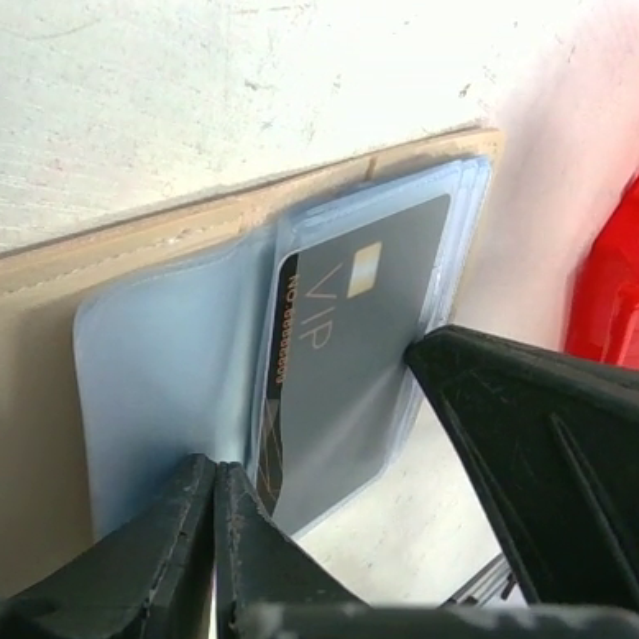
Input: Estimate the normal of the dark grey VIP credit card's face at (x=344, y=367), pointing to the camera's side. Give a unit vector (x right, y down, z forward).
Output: [0.79, 0.40, -0.47]
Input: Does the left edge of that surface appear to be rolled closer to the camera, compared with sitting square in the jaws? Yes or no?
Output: yes
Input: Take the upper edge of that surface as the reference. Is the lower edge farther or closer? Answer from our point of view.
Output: farther
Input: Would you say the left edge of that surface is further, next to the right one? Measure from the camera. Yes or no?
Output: no
